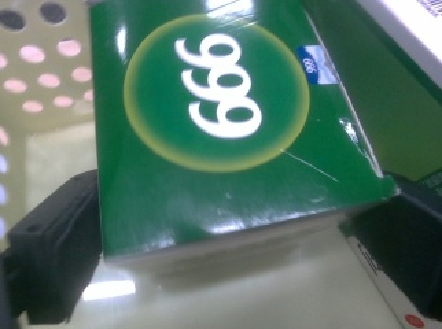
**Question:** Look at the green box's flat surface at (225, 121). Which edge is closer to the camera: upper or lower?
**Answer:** Lower

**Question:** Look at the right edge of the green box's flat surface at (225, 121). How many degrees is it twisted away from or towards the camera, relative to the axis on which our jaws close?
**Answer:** 0°

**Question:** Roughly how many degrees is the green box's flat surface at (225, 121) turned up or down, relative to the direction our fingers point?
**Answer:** Up by 38°

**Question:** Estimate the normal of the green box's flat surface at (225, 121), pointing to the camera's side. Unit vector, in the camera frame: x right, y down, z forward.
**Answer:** (0.06, -0.35, -0.94)

